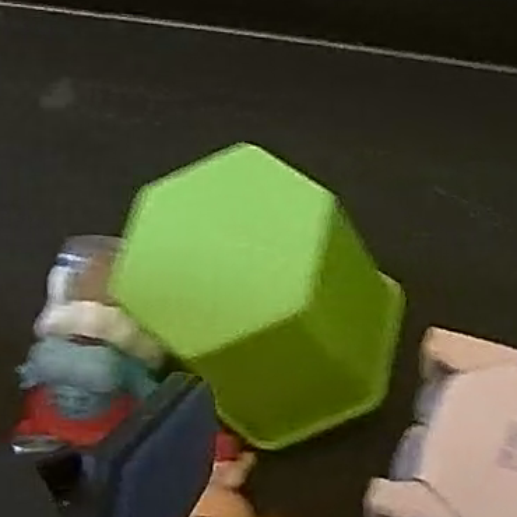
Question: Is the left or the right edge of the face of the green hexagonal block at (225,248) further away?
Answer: left

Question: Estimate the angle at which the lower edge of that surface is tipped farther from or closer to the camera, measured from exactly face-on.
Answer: 31 degrees closer

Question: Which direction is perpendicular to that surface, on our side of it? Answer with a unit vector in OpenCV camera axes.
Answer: x=-0.35, y=-0.47, z=-0.81

